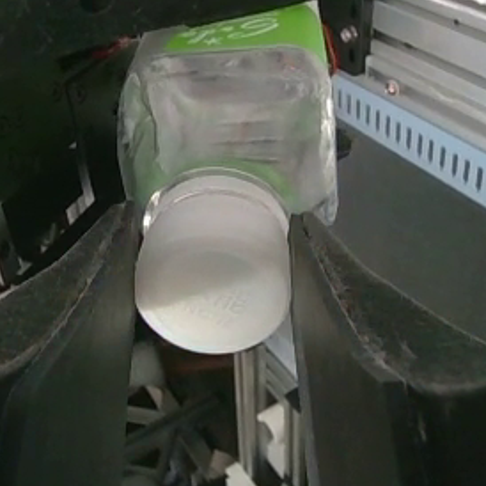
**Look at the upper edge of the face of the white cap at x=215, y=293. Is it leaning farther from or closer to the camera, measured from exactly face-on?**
closer

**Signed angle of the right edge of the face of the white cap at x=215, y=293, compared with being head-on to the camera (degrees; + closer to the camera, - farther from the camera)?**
8

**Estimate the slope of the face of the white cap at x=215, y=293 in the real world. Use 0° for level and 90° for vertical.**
53 degrees

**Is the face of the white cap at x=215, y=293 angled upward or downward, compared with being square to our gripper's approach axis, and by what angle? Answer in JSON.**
{"direction": "up", "degrees": 27}

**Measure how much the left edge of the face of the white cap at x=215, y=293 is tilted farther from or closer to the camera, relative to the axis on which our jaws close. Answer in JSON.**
{"direction": "farther", "degrees": 6}

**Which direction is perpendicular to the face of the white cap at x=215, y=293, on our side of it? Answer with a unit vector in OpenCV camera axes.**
[-0.08, 0.52, -0.85]

